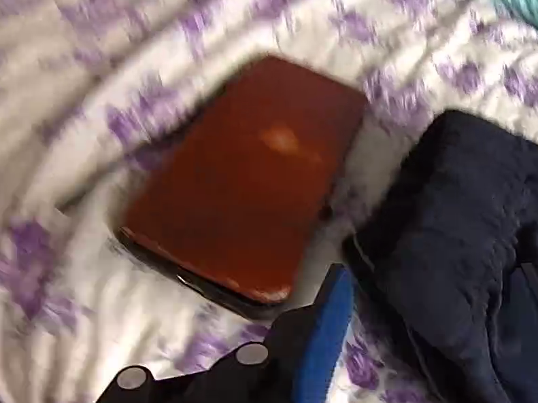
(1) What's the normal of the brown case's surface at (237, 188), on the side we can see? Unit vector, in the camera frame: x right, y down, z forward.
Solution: x=0.16, y=-0.60, z=-0.79
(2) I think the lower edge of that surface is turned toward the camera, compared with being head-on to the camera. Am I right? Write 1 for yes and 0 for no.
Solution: 1
